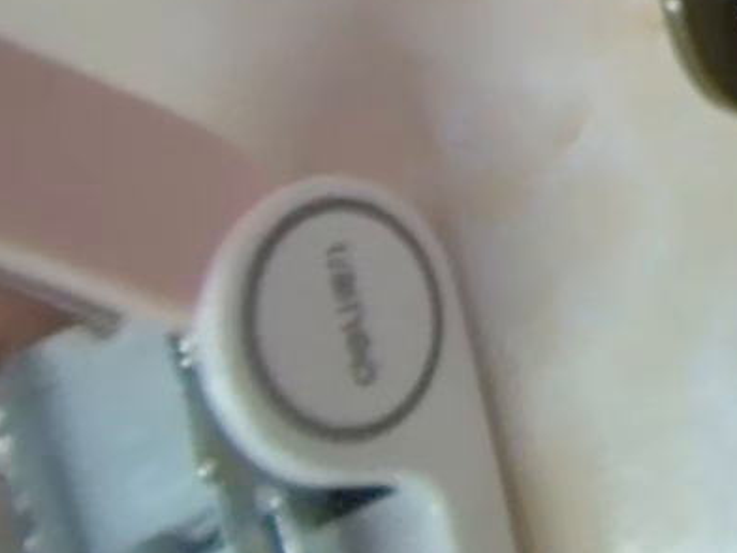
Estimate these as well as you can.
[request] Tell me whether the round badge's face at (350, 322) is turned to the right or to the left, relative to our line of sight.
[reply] to the right
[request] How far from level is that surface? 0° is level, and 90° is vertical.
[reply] 88°
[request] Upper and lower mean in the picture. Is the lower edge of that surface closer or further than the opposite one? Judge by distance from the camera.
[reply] closer
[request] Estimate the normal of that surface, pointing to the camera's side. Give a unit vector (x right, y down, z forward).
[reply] x=0.71, y=-0.29, z=-0.64
